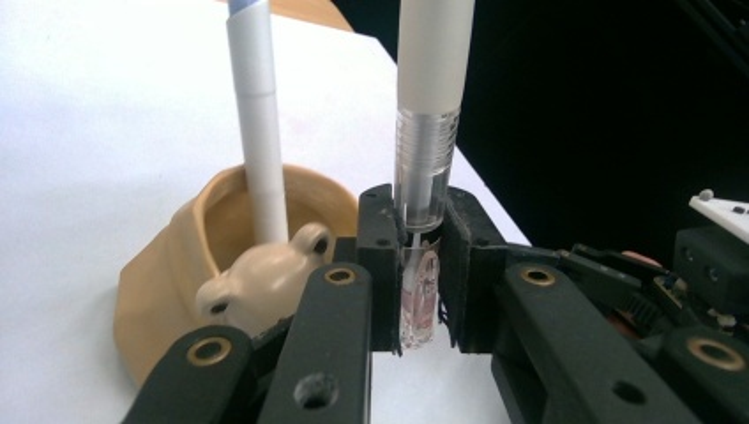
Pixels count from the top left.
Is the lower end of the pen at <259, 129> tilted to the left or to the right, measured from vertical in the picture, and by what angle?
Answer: 6 deg to the right
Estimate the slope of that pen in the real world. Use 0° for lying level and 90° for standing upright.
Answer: 50 deg
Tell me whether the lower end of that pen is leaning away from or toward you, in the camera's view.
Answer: Away from me
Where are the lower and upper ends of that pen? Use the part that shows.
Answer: <272, 242> and <245, 0>
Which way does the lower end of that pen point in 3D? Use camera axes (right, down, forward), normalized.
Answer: [-0.03, 0.87, 0.49]
